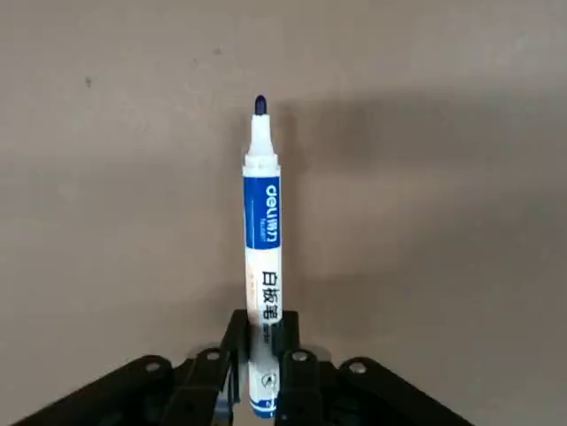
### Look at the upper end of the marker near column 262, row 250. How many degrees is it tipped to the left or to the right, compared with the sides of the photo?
0 degrees.

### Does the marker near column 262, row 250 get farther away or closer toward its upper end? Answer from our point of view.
Closer.

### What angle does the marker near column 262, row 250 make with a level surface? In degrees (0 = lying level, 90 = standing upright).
4 degrees.

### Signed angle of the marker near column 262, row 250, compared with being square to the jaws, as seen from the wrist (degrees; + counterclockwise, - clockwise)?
-1

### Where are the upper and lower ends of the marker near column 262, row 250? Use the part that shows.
column 261, row 95 and column 263, row 417

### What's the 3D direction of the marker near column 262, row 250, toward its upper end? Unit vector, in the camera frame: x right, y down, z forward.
x=0.01, y=-0.98, z=-0.18

